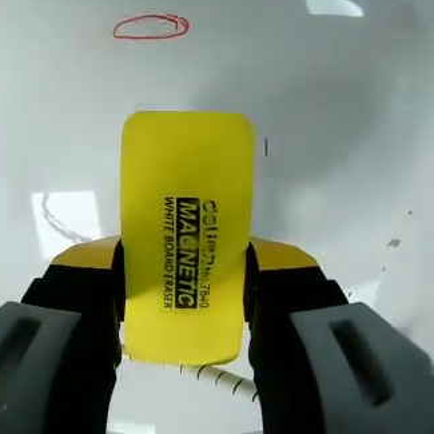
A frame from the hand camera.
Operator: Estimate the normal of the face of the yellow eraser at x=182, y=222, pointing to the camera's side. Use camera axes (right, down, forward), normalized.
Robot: [0.08, 0.16, -0.98]
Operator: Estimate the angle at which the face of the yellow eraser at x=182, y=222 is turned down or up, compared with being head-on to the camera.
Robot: down by 10°
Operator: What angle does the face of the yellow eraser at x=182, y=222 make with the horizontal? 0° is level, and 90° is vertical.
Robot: 7°
